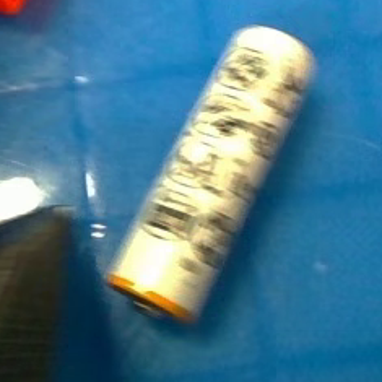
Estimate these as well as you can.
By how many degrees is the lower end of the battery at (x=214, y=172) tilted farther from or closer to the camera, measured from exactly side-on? 20 degrees closer
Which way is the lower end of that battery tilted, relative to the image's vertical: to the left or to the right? left
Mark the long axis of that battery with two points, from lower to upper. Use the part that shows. (x=146, y=309) and (x=282, y=31)
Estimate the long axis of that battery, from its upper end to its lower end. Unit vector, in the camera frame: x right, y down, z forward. [-0.43, 0.86, -0.28]
